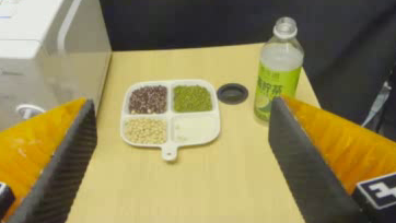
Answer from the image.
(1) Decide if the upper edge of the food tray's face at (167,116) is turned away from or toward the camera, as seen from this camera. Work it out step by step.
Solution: Normal (right, down, forward): [-0.06, -0.61, -0.79]
Result: Away.
